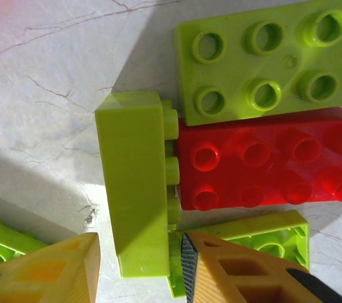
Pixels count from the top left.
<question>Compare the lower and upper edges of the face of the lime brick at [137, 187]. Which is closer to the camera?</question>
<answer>upper</answer>
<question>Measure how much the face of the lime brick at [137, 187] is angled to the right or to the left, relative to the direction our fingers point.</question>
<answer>2 deg left</answer>
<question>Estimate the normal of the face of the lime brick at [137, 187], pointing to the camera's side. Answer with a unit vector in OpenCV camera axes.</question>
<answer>[0.09, 0.38, -0.92]</answer>
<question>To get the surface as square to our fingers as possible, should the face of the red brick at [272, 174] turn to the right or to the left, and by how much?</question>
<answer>turn it 1 deg right</answer>
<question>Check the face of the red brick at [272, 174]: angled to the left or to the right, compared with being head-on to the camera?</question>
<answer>right</answer>
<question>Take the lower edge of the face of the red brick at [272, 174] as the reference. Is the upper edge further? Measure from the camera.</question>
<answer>no</answer>
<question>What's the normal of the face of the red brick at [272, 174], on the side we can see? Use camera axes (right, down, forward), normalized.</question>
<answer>[0.10, 0.30, -0.95]</answer>
